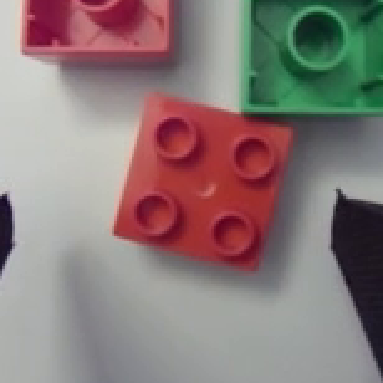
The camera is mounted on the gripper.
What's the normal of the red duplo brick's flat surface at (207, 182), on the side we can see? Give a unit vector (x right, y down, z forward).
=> x=0.00, y=0.13, z=-0.99
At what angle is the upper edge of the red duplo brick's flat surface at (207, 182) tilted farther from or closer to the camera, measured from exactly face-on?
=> 7 degrees closer to the camera
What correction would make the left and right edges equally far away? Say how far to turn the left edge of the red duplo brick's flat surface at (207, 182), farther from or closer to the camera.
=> Turn it 2 degrees farther from the camera
